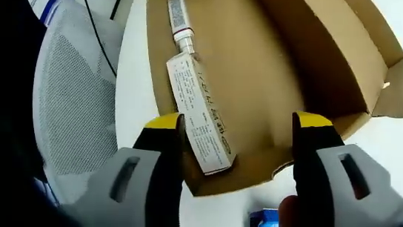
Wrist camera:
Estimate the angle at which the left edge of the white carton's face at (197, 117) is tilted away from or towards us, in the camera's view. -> 19 degrees away
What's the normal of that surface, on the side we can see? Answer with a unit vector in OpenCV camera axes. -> (-0.30, -0.02, -0.96)
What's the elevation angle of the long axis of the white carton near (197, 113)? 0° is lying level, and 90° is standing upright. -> 2 degrees
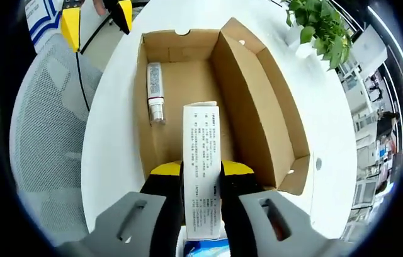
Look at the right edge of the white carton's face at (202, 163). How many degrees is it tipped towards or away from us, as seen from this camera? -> 5 degrees away
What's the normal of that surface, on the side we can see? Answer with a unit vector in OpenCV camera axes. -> (0.09, -0.17, -0.98)
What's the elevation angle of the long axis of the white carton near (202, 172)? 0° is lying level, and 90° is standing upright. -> 4 degrees
